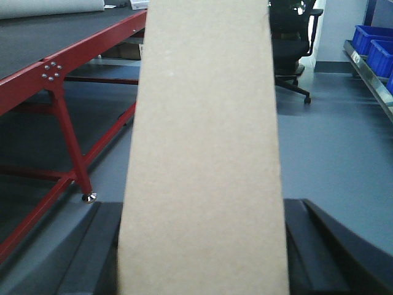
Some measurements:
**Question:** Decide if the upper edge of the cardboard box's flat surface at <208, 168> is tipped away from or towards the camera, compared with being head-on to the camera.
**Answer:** away from the camera

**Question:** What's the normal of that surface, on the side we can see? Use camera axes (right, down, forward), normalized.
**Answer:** x=-0.01, y=-0.26, z=-0.96

